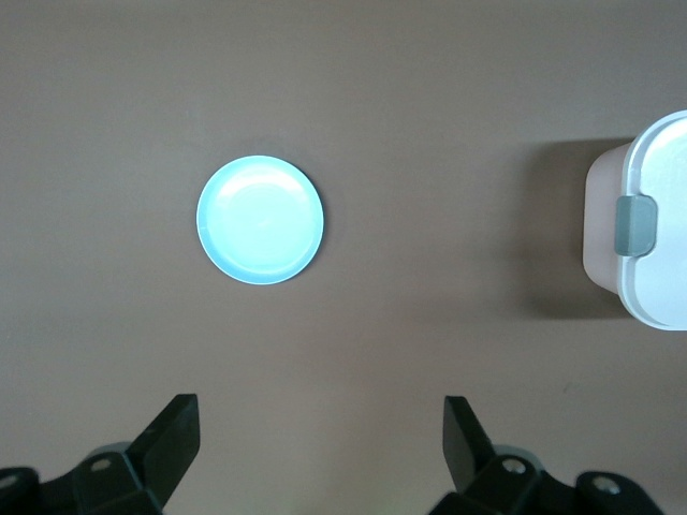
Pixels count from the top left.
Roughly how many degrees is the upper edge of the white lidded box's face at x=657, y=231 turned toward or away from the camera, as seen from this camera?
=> Toward the camera by 6 deg
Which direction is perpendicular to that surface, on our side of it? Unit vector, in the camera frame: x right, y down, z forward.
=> x=-0.02, y=0.13, z=-0.99
